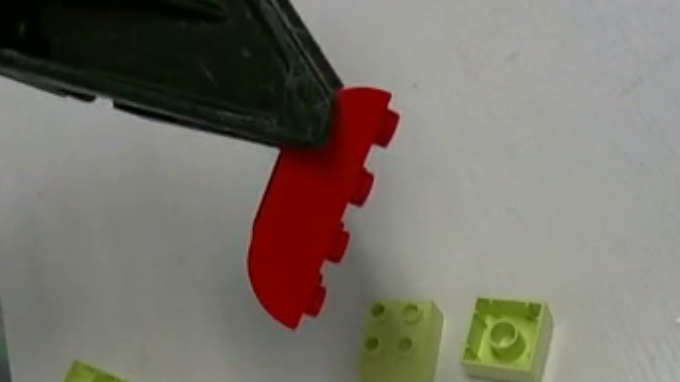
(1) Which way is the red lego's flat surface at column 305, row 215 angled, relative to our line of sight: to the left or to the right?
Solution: left
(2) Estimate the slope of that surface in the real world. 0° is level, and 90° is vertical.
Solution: 35 deg
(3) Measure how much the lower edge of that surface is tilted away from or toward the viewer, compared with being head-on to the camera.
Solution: 0 deg
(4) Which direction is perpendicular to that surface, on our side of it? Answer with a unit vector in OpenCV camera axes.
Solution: [-0.14, -0.02, -0.99]
